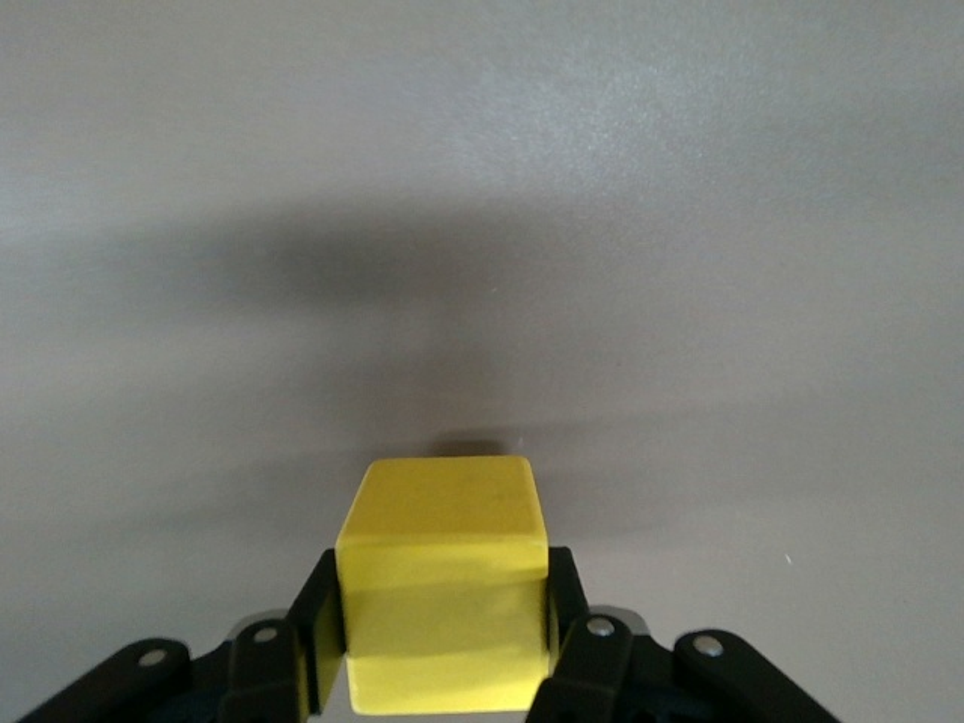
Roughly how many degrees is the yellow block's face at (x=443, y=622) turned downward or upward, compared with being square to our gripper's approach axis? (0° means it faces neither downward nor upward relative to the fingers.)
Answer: 4 deg downward
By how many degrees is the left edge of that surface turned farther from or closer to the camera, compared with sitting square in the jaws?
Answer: 0 deg
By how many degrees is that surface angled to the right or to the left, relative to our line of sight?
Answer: 3 deg to the left
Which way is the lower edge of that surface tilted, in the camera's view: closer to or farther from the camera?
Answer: farther from the camera
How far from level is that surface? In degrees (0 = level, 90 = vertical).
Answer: 6 deg
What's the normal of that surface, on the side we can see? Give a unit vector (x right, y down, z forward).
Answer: x=0.01, y=0.17, z=-0.98
